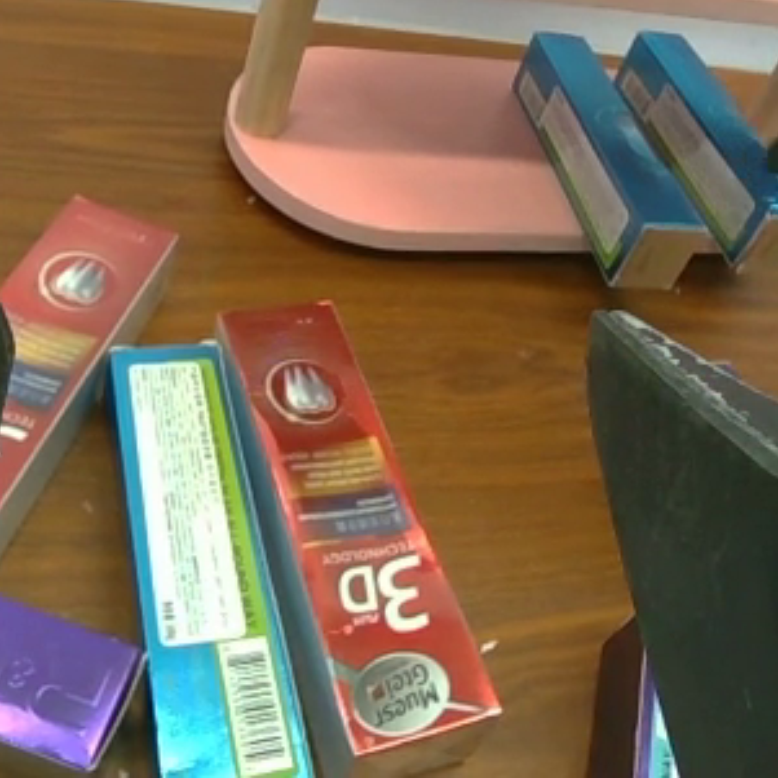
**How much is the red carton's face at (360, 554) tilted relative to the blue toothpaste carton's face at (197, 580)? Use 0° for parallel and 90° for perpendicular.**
0 deg

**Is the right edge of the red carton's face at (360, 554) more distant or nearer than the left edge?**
More distant

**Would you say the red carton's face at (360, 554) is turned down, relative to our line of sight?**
No

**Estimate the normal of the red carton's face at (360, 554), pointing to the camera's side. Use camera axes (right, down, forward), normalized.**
(0.26, -0.60, -0.75)

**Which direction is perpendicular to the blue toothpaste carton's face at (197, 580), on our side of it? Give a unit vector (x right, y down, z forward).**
(0.26, -0.60, -0.75)

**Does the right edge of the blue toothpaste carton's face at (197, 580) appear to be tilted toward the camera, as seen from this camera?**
No

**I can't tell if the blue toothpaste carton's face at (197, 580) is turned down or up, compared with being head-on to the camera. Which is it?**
Up

